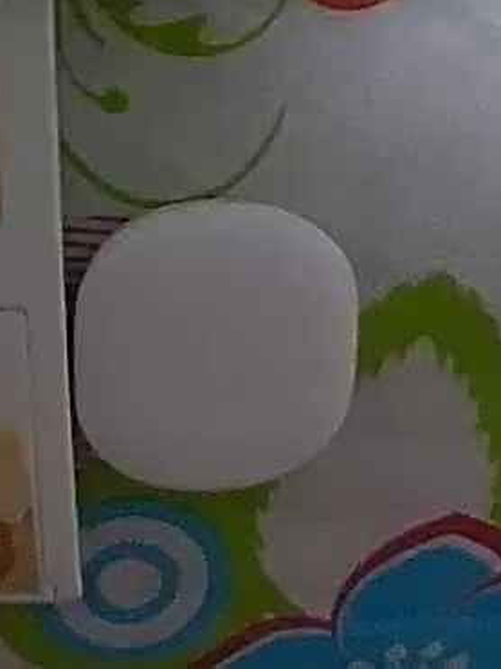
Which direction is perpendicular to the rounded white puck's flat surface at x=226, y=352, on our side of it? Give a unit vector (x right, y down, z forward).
(0.13, 0.29, -0.95)

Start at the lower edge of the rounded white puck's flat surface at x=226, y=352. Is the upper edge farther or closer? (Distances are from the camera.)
Closer

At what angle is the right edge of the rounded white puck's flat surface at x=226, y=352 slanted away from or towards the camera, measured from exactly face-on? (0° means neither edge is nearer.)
Away by 7 degrees

